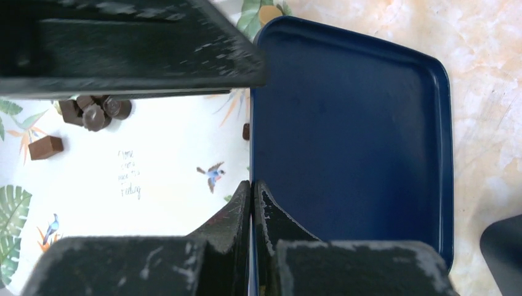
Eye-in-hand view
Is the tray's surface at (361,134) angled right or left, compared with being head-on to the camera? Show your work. Normal (right, down, forward): [0.42, -0.08, -0.90]
Result: Right.
